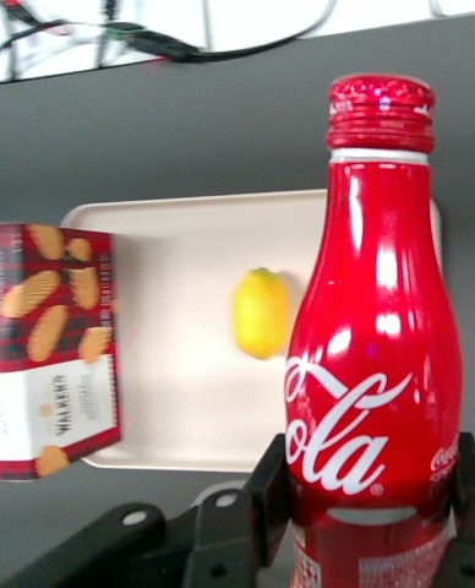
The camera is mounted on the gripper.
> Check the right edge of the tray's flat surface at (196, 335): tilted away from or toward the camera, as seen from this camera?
Toward
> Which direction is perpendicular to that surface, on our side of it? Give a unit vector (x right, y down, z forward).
x=-0.44, y=0.00, z=-0.90
